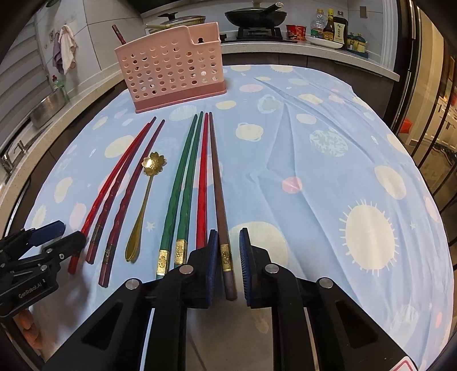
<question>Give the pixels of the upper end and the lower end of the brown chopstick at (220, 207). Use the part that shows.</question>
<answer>(210, 113) and (232, 301)</answer>
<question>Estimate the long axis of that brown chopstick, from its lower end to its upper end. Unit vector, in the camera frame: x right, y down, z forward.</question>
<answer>[-0.12, -0.76, 0.63]</answer>
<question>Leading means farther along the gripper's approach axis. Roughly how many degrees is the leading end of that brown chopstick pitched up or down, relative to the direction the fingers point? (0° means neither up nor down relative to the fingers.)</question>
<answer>up by 38°</answer>
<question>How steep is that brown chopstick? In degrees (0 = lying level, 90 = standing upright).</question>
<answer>0°</answer>
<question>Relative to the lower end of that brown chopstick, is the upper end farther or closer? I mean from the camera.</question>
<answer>farther</answer>
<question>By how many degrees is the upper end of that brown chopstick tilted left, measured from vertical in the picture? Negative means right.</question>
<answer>7</answer>
